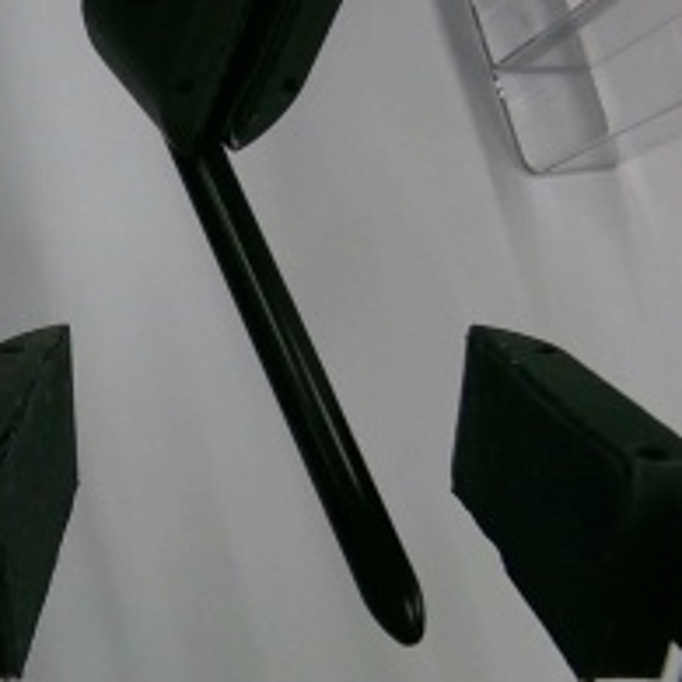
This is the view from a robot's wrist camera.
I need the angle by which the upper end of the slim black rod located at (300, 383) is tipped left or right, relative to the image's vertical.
24° left

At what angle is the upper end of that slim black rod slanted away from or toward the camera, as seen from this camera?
8° away from the camera

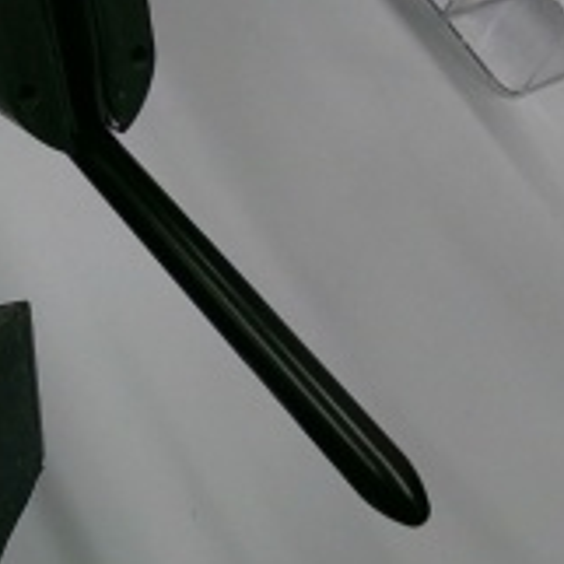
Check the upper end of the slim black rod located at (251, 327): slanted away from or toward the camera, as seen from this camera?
away from the camera

